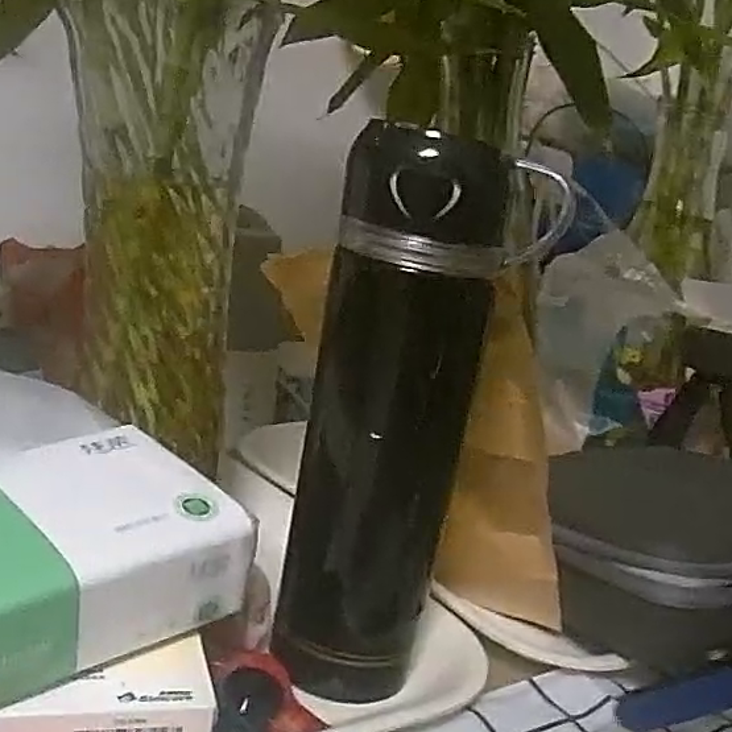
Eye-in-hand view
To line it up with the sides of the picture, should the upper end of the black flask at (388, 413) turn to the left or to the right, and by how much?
Turn it 11 degrees to the left

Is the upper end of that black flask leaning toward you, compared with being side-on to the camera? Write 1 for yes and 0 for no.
1

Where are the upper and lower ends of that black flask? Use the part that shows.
(437, 130) and (328, 698)

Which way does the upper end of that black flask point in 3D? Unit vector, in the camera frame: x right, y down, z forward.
[0.18, -0.95, -0.25]

